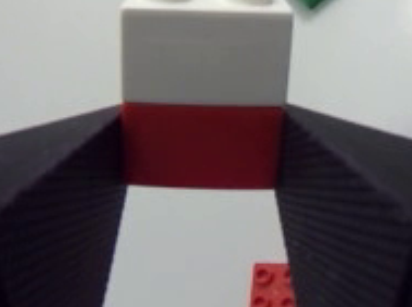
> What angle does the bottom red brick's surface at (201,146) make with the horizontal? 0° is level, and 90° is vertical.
52°
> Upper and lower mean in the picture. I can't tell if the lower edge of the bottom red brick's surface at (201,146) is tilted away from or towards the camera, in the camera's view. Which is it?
away from the camera
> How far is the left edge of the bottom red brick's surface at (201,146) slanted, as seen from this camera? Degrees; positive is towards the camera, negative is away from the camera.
1
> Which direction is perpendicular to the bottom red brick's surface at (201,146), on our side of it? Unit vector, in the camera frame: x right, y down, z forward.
(0.02, 0.40, -0.92)
